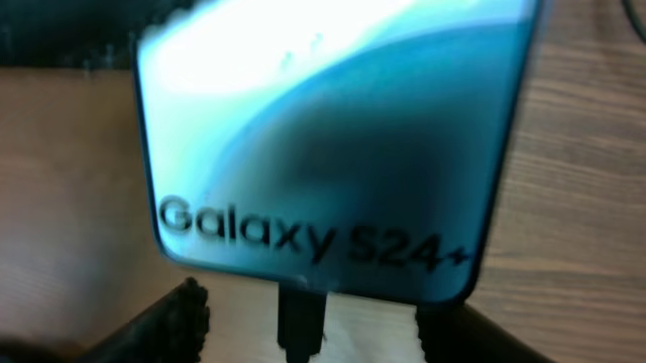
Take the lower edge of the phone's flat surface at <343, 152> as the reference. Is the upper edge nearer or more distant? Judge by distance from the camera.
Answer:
Nearer.
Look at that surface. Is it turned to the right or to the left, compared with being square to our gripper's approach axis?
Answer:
To the left.
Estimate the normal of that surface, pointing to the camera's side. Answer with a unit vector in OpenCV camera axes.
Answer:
[-0.17, 0.32, -0.93]
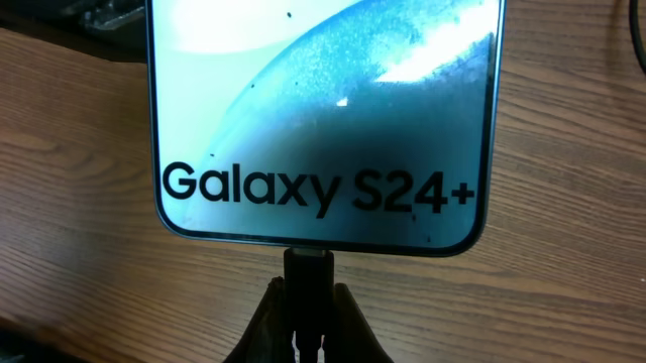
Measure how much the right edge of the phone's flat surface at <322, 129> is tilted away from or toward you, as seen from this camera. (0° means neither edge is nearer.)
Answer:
7 deg toward me.
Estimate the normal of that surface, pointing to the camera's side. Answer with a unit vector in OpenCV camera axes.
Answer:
[-0.13, 0.17, -0.98]
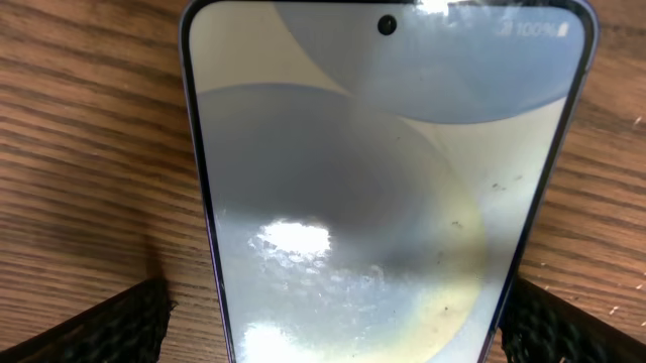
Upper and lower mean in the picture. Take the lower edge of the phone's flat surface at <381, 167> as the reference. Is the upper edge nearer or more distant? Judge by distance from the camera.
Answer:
Nearer.
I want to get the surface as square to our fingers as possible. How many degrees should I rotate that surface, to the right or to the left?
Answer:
Turn it 1 deg to the right.
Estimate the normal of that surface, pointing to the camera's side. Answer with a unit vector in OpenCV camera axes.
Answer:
[-0.03, 0.41, -0.91]
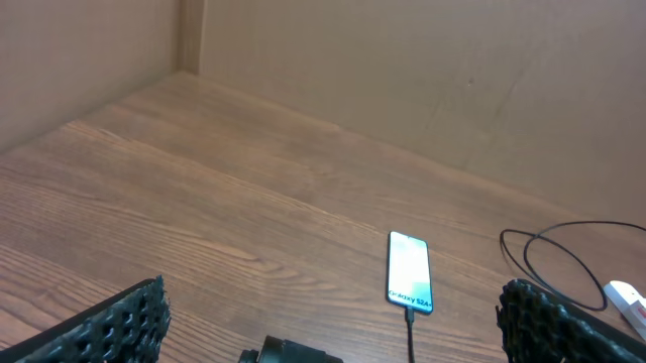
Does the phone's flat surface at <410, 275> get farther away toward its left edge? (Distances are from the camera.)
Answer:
No.
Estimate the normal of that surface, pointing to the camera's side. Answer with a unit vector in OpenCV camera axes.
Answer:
[0.24, -0.77, -0.58]
